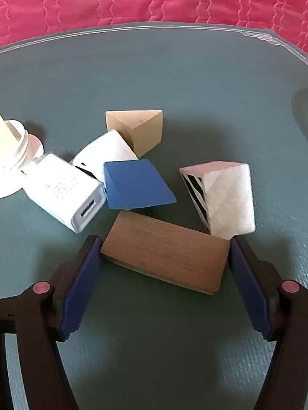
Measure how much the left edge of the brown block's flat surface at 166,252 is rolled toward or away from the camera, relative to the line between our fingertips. 0 degrees.
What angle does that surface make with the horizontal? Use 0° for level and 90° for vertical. 4 degrees.
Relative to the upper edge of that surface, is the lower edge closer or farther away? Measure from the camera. Closer.
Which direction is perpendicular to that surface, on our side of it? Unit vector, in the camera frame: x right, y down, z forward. x=-0.04, y=-0.49, z=-0.87
